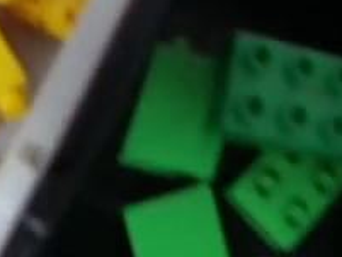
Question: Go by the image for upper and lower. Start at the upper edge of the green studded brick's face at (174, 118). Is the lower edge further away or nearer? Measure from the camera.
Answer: nearer

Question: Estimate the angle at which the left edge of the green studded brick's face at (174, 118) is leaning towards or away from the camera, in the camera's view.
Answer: 8° towards

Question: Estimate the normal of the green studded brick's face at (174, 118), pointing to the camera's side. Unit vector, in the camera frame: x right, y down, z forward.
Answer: [0.13, -0.14, -0.98]

